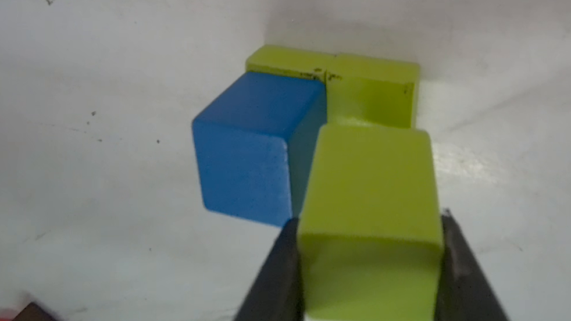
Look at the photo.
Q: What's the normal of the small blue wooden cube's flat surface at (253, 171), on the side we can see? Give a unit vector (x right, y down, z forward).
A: x=-0.41, y=0.56, z=-0.72
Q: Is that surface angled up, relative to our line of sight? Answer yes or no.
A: No.
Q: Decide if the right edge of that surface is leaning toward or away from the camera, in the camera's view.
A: Toward the camera.
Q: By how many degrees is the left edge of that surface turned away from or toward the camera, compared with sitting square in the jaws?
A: 15° away from the camera.
